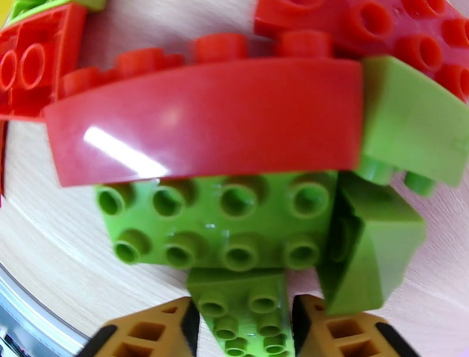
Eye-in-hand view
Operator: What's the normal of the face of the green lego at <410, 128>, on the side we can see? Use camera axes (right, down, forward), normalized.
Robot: (-0.07, 0.36, -0.93)
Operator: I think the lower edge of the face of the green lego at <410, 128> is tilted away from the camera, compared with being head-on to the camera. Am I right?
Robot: Yes.
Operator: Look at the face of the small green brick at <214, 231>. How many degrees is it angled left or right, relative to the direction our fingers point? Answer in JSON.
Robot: {"direction": "left", "degrees": 3}
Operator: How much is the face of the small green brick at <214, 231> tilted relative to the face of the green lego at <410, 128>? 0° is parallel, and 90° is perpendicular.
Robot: 3 degrees.
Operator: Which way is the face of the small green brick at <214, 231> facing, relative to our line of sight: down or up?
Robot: Down.
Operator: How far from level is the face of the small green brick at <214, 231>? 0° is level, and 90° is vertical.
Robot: 1 degree.
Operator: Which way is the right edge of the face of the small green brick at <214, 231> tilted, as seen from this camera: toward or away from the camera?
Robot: Toward.
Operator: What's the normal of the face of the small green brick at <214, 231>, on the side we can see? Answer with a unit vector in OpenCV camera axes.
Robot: (-0.07, 0.41, -0.91)
